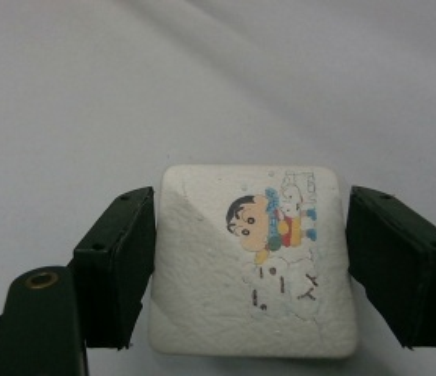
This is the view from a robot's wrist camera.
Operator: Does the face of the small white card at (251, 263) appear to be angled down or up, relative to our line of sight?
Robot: Up
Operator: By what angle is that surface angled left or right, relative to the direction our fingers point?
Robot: Left by 3 deg
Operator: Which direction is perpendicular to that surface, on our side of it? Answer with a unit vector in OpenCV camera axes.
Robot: (-0.05, -0.39, -0.92)
